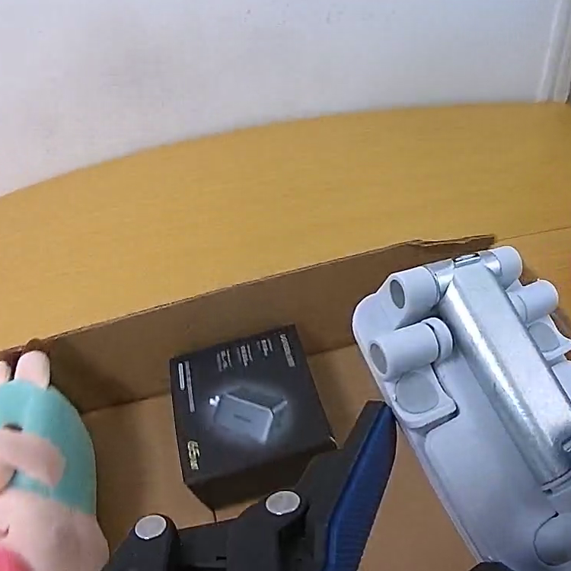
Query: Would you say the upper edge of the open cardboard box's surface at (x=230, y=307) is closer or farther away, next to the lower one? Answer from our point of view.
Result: Closer
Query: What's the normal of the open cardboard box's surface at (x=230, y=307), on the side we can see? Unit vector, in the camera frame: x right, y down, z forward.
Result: (0.16, 0.52, -0.84)
